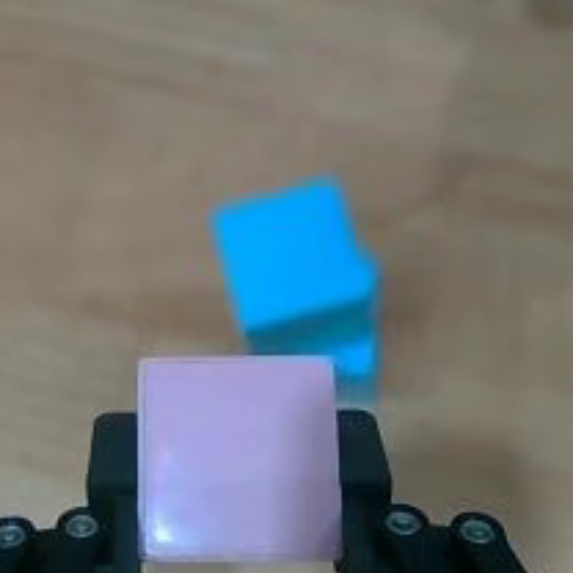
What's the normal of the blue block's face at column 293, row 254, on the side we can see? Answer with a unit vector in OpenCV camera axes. x=-0.09, y=-0.34, z=-0.94
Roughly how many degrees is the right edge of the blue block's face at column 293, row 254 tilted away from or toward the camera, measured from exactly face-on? 5 degrees toward the camera
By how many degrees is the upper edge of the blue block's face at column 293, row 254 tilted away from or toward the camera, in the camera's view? 21 degrees away from the camera
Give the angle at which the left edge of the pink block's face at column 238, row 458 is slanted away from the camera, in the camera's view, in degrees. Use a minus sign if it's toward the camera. -2
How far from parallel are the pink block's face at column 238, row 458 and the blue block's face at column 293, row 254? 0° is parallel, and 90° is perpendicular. 11 degrees
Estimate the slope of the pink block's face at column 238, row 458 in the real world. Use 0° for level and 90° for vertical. 10 degrees
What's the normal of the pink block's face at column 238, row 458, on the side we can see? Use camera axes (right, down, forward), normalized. x=0.08, y=-0.26, z=-0.96
